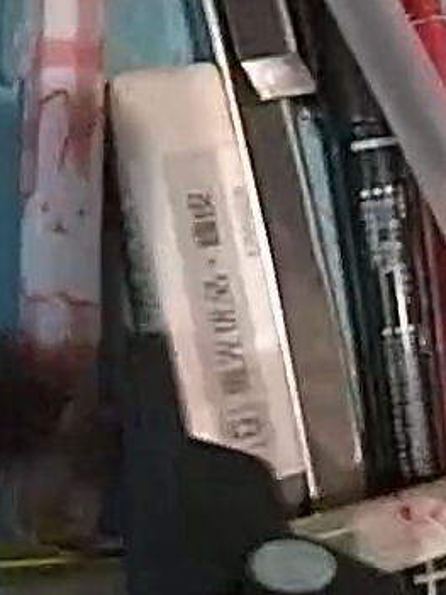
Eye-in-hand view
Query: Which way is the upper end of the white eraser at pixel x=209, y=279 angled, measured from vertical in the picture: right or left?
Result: Left.
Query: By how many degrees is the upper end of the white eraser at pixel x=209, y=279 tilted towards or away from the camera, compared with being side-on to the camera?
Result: 5 deg away.
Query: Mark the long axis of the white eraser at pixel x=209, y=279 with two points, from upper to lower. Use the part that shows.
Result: x=152, y=64 and x=263, y=493
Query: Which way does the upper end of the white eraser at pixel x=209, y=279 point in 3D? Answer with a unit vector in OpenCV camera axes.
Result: (-0.25, -0.97, 0.06)
